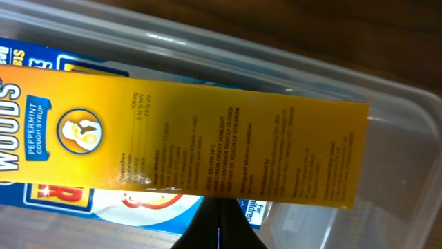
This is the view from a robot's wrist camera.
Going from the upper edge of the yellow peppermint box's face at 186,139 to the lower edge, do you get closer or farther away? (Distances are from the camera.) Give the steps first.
Normal (right, down, forward): [0.06, 0.11, -0.99]
Result: farther away

